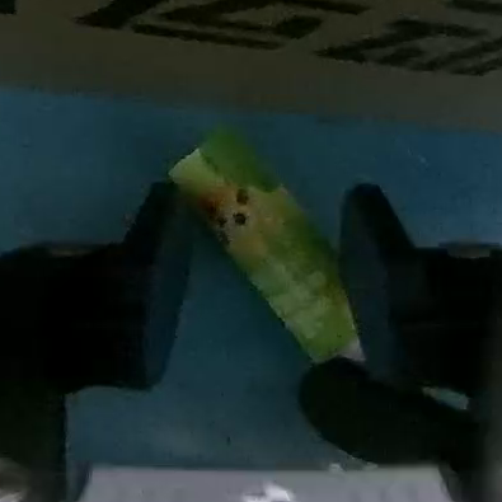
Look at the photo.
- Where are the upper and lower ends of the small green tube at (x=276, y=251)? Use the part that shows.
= (x=200, y=140) and (x=352, y=361)
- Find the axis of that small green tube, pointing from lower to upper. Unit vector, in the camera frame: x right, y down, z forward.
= [-0.56, -0.83, -0.08]
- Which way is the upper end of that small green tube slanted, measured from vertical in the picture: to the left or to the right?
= Left
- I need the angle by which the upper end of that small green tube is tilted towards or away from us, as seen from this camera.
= Towards by 6°
